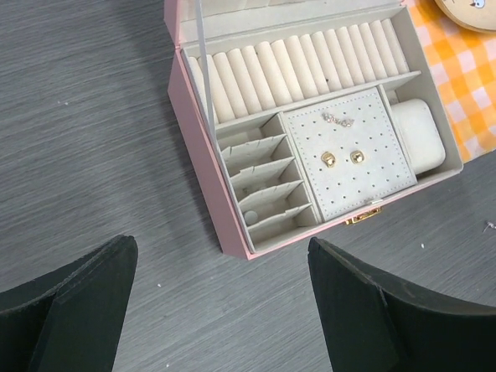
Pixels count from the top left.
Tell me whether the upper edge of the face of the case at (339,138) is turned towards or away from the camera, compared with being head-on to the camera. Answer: Away.
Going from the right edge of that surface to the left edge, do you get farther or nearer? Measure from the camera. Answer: Nearer.
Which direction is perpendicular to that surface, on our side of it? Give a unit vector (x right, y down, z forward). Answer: [0.29, -0.23, -0.93]
